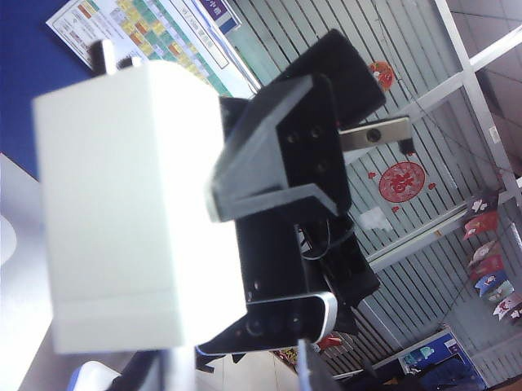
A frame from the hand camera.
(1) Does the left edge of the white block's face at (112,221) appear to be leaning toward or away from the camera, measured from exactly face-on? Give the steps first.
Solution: Normal (right, down, forward): [-0.28, -0.05, -0.96]
Result: Away
